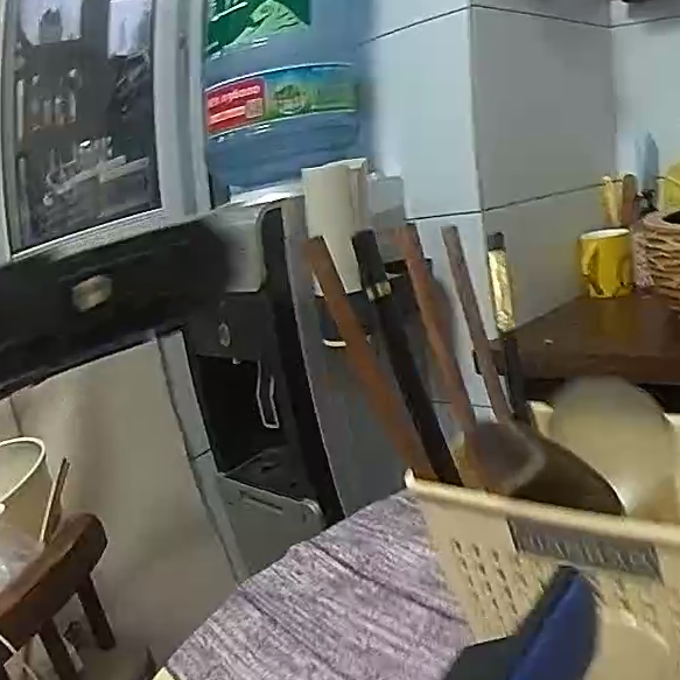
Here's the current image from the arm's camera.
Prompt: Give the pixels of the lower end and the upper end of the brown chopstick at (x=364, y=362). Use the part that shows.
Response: (x=428, y=484) and (x=310, y=237)

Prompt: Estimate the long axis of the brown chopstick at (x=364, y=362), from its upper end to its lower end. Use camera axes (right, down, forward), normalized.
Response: (0.46, 0.89, 0.02)

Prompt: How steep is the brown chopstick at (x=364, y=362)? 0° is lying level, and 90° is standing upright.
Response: 74°

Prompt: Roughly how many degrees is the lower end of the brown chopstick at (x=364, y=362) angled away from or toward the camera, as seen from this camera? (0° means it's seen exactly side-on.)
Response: 4° away

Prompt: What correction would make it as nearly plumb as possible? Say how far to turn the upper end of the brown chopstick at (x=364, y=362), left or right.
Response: turn it 13° right

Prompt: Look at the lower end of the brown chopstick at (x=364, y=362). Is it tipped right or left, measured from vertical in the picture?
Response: right

